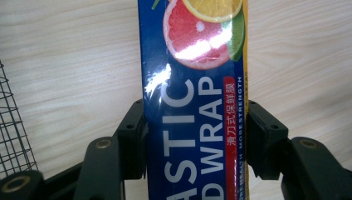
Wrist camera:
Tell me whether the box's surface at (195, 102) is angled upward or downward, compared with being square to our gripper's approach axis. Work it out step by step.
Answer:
Normal (right, down, forward): (-0.03, 0.03, -1.00)
Fingers: (0.00, -0.30, 0.95)
Result: up
